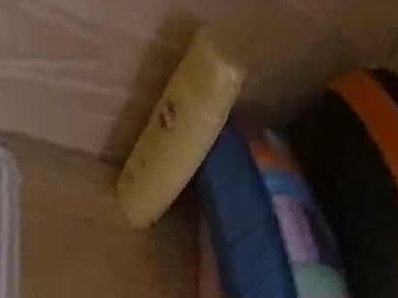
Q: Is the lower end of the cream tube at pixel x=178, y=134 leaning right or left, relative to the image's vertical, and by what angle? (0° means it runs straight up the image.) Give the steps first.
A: Ends: lower x=126, y=222; upper x=224, y=43
Result: left by 29°
